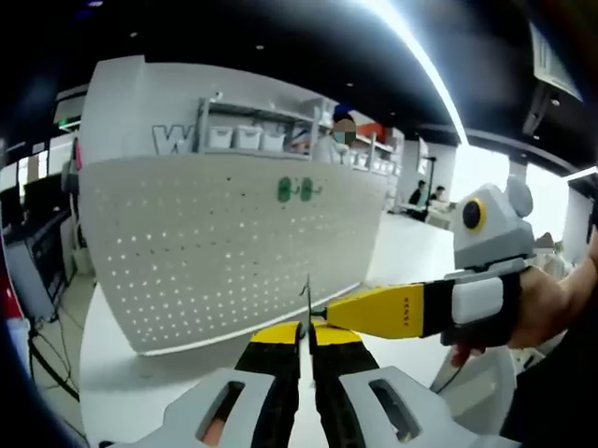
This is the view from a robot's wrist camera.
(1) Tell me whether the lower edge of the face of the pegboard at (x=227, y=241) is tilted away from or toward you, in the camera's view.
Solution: away from me
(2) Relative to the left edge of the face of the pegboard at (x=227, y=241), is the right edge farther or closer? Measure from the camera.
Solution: farther
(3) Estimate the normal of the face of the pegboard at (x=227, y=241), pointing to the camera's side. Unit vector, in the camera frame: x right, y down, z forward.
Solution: x=0.59, y=0.30, z=-0.75
